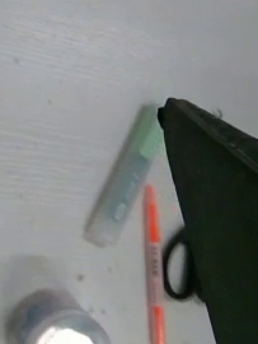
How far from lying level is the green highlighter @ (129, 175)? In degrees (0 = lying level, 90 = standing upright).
1°
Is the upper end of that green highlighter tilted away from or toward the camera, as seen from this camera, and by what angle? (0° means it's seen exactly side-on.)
Away by 7°
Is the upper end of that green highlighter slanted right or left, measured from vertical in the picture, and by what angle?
Right by 24°
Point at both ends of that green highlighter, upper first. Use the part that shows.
(159, 107) and (97, 245)
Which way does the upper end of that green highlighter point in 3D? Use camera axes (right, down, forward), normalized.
x=0.42, y=-0.90, z=0.12
